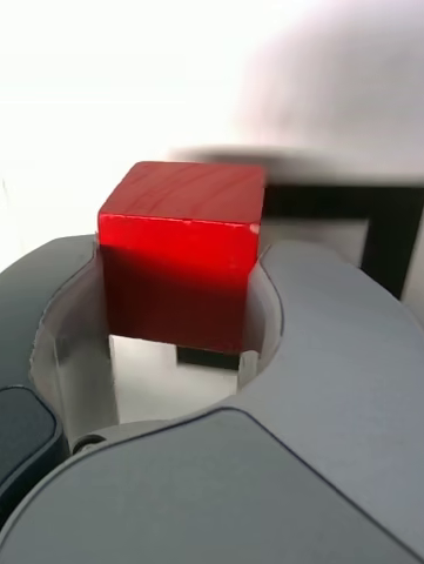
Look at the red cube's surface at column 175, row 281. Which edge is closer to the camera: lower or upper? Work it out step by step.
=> Normal (right, down, forward): (-0.14, 0.47, -0.87)
Result: upper
